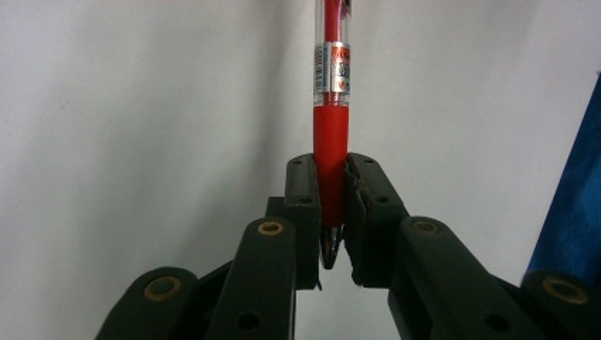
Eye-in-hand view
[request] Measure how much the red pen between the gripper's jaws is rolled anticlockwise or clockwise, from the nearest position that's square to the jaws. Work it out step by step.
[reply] Ends: upper (332,0); lower (330,268)
Axis, lower to upper (right, down, forward): [0.00, -0.99, -0.11]
Fingers: [0.00, -0.30, 0.95]
Result: 0°
